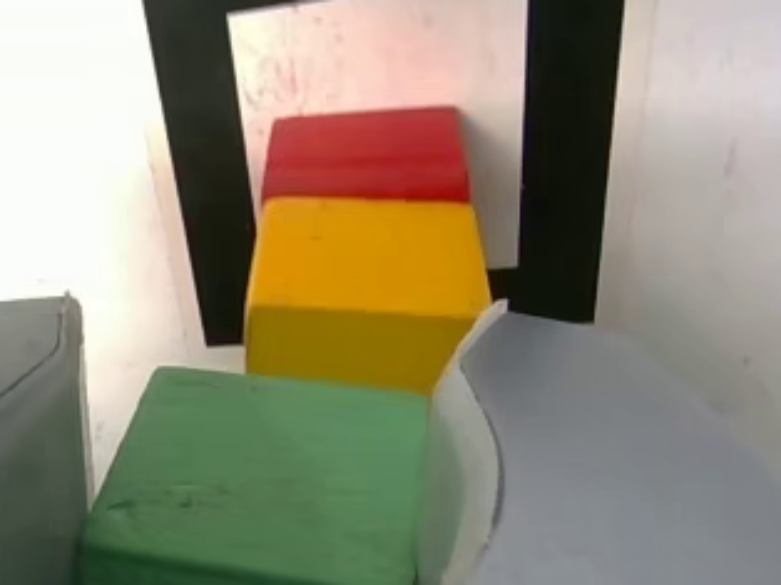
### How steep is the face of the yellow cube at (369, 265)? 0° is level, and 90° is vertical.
89 degrees

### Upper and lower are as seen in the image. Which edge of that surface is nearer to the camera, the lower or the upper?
the lower edge

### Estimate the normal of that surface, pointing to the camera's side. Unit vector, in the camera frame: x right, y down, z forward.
x=0.07, y=-0.84, z=-0.54

